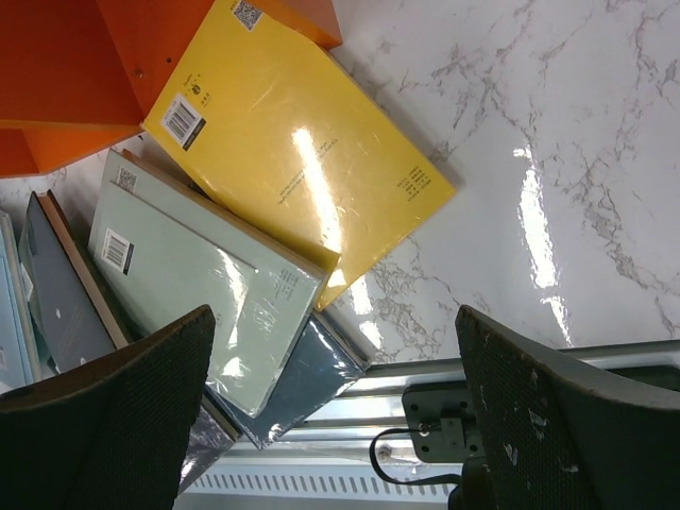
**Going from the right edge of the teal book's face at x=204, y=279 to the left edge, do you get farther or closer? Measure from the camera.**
Farther

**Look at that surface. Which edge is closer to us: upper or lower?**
Upper

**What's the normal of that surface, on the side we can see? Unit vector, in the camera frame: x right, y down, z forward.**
[-0.34, 0.22, -0.91]

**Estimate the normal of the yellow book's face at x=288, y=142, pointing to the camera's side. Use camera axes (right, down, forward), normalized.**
[-0.29, 0.30, -0.91]

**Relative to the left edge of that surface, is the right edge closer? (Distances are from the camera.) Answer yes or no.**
Yes

